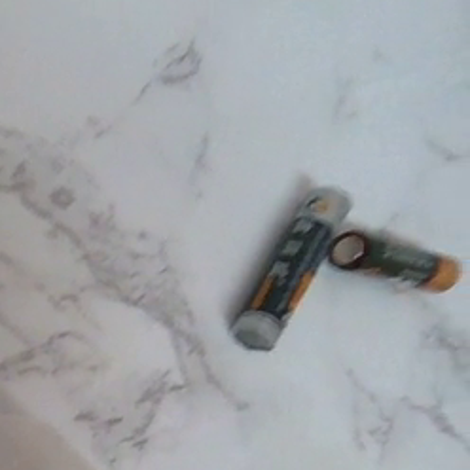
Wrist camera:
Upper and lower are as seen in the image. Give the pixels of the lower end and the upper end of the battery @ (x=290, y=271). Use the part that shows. (x=250, y=349) and (x=332, y=187)
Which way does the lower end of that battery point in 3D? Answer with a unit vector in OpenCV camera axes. x=-0.34, y=0.73, z=-0.59
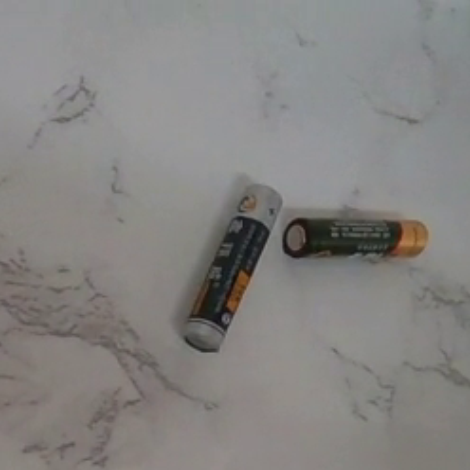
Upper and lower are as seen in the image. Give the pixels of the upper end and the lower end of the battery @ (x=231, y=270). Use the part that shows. (x=268, y=186) and (x=197, y=349)
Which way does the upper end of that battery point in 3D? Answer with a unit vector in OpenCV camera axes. x=0.34, y=-0.80, z=0.49
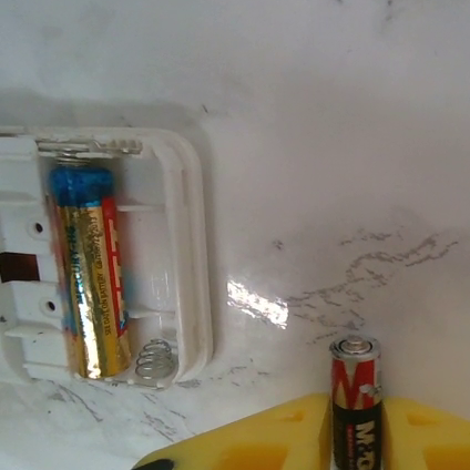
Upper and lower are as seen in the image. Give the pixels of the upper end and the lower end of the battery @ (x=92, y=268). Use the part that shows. (x=82, y=158) and (x=102, y=378)
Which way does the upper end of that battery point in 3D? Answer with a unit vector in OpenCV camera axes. x=-0.02, y=-0.99, z=-0.17
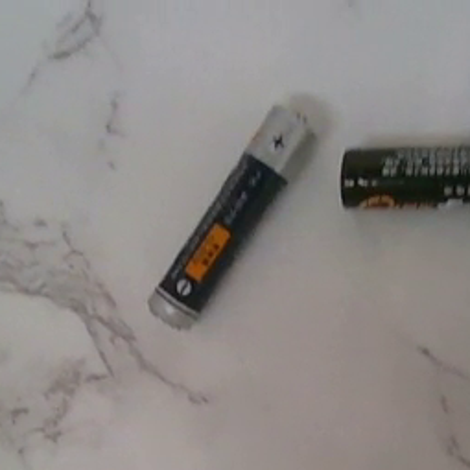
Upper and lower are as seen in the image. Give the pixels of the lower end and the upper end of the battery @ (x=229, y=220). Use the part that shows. (x=165, y=322) and (x=297, y=111)
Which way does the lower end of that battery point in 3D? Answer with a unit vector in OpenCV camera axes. x=-0.55, y=0.84, z=-0.02
